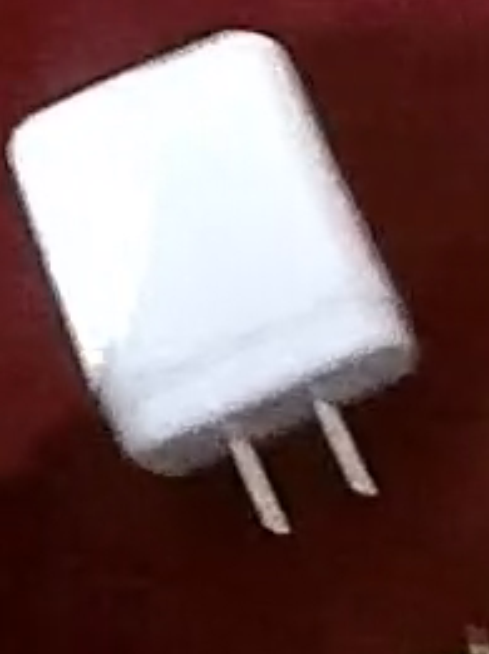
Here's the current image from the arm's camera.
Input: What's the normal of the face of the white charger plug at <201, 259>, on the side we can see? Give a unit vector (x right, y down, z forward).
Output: (-0.19, -0.18, -0.97)
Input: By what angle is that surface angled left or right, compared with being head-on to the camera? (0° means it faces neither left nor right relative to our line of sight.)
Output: Left by 13 deg
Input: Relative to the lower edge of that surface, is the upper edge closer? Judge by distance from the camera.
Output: No
